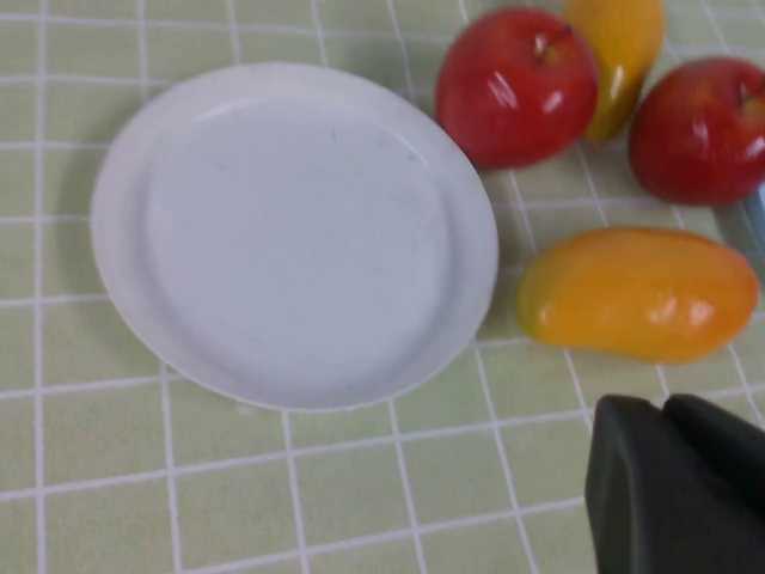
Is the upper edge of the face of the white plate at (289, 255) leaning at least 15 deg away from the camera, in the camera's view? yes
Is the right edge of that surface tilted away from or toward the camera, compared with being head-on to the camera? away
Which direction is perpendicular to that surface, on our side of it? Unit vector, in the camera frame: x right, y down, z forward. x=0.24, y=-0.42, z=-0.88
